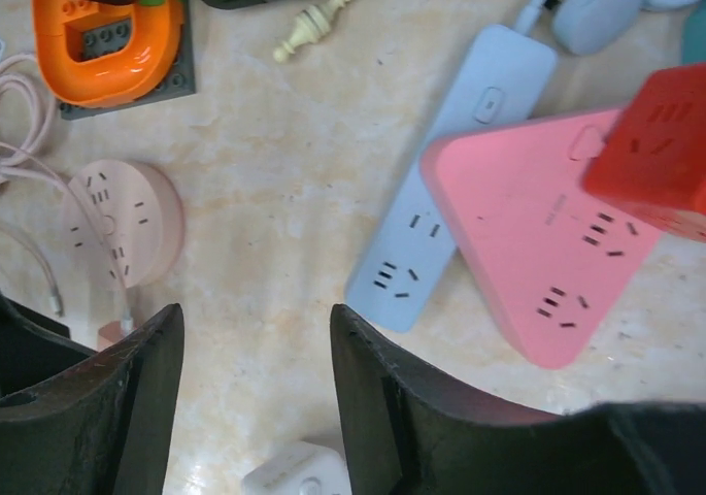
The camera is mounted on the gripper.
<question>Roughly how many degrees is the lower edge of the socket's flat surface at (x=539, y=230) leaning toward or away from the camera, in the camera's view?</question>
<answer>Away by 13 degrees.</answer>
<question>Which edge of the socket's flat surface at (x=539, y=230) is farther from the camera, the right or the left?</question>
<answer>Right.</answer>
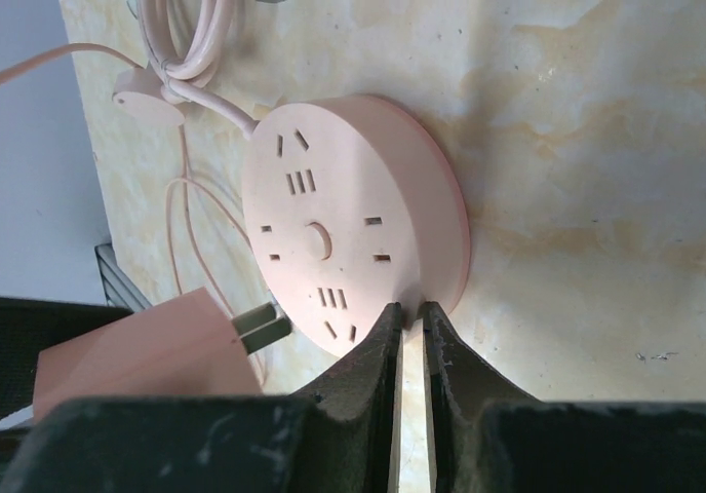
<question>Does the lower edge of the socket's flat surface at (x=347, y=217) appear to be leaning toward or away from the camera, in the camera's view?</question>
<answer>Away.</answer>
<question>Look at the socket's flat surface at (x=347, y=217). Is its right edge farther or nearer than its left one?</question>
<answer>Nearer.</answer>
